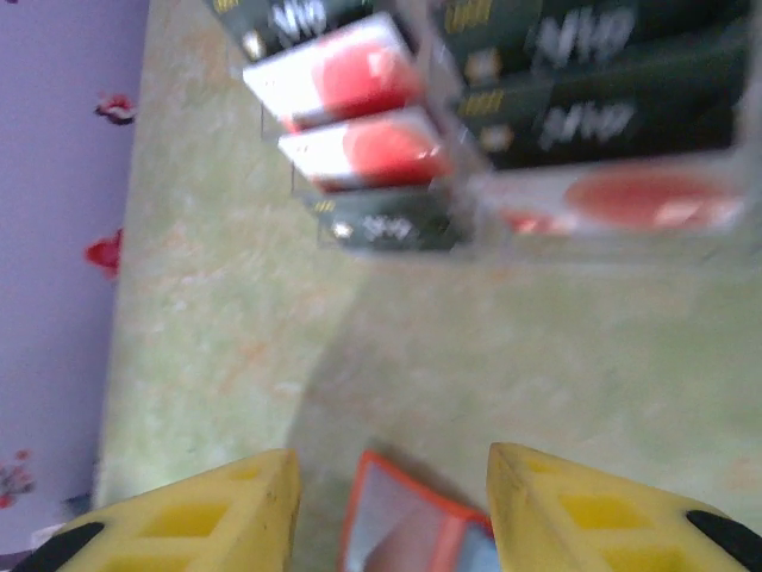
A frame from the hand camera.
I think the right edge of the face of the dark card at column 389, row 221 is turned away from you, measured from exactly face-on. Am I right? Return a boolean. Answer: False
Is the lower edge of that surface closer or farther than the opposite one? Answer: Farther.
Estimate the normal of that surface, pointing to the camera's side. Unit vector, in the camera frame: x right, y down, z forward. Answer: (-0.39, 0.83, -0.39)
